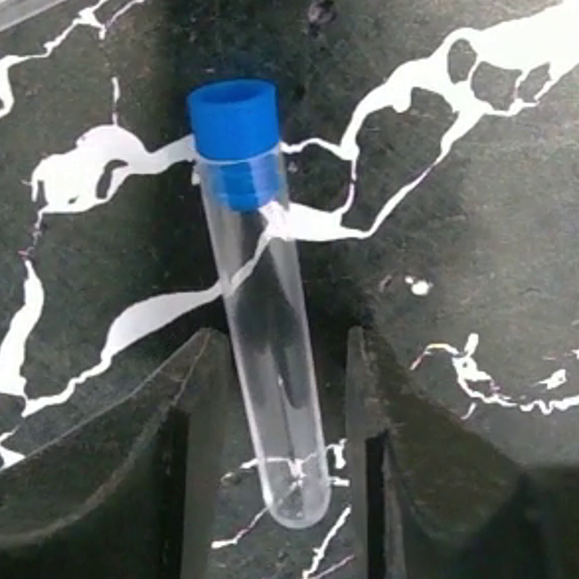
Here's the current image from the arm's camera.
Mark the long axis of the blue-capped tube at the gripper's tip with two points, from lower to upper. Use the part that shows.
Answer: (299, 528) and (228, 80)
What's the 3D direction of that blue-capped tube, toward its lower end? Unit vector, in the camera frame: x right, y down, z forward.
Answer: [0.12, 0.82, 0.55]
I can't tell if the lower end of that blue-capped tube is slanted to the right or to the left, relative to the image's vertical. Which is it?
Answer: right
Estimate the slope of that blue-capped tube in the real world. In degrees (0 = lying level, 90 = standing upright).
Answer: 3°
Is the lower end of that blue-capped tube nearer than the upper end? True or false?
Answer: false
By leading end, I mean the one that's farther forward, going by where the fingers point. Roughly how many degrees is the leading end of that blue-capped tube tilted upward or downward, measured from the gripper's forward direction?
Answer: up by 71°
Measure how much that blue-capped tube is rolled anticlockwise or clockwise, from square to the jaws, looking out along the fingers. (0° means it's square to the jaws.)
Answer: anticlockwise by 6°
